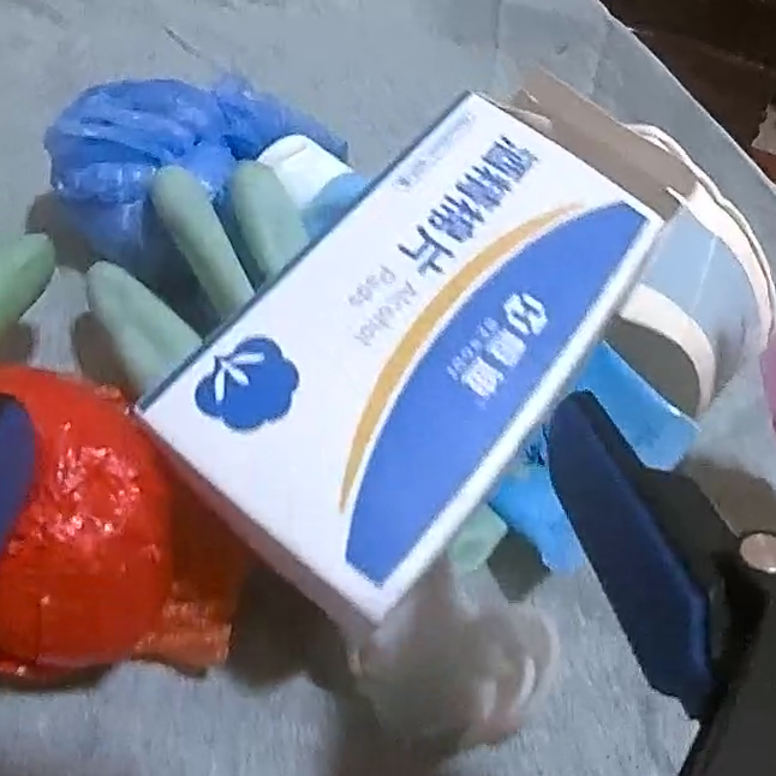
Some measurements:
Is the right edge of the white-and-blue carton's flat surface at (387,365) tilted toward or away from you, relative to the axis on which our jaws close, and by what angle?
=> Toward me by 1°
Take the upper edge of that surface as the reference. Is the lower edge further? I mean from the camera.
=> Nope
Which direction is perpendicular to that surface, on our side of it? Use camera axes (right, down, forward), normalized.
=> (0.10, -0.37, -0.92)
